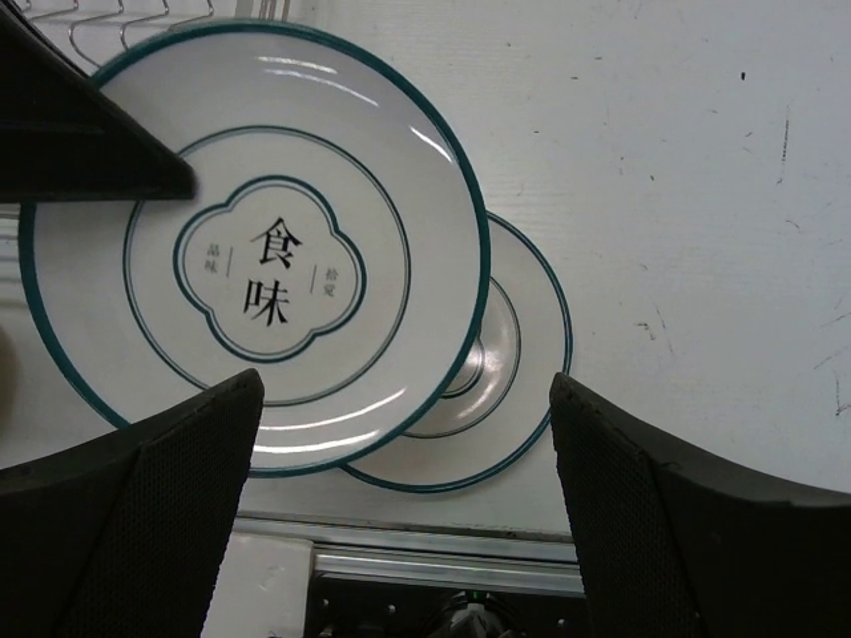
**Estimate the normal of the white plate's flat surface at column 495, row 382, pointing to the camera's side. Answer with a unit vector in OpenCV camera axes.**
(-0.08, -0.17, -0.98)

